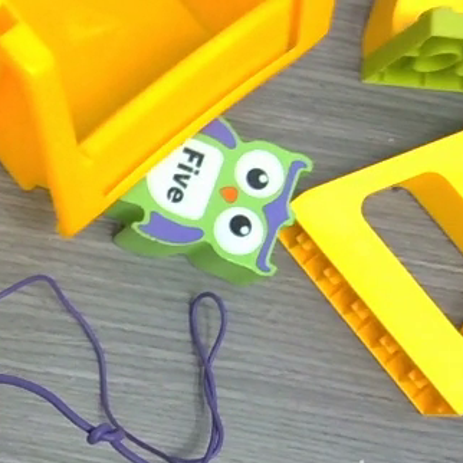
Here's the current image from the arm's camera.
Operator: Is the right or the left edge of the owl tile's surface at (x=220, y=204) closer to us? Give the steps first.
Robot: Normal (right, down, forward): (0.49, -0.26, -0.83)
Result: The left edge.
